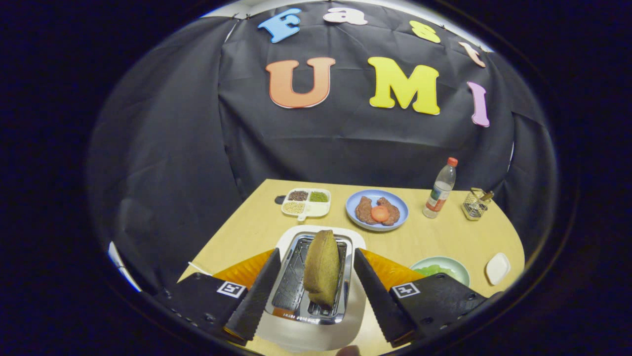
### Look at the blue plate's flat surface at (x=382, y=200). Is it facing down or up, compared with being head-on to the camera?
up

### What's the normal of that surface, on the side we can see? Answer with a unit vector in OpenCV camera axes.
(-0.06, -0.86, -0.51)

